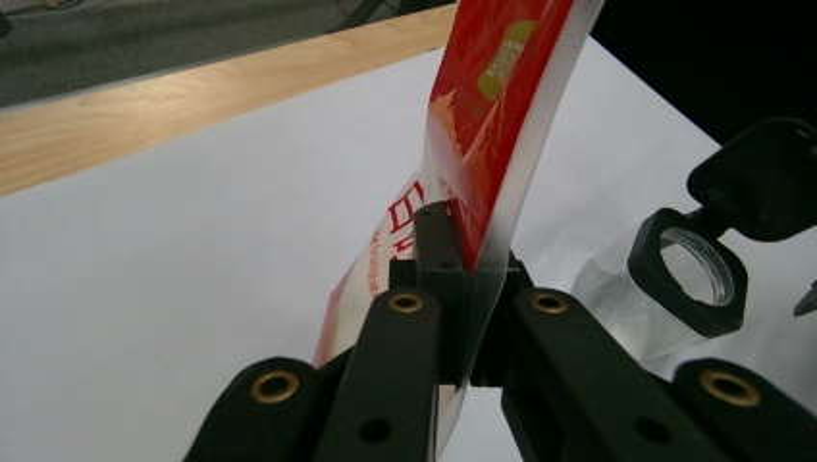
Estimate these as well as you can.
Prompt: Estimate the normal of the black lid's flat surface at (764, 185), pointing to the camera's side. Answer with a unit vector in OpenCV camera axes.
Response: [-0.58, 0.57, -0.58]

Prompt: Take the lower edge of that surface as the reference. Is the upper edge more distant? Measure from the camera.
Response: no

